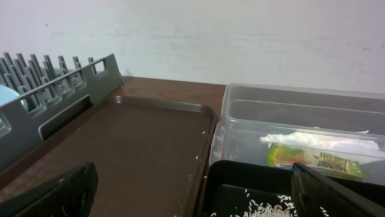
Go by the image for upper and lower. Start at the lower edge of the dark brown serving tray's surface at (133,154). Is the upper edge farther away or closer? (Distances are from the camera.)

farther away

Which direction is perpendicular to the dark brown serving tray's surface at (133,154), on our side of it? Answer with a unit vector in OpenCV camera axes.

(0.00, -0.86, -0.51)

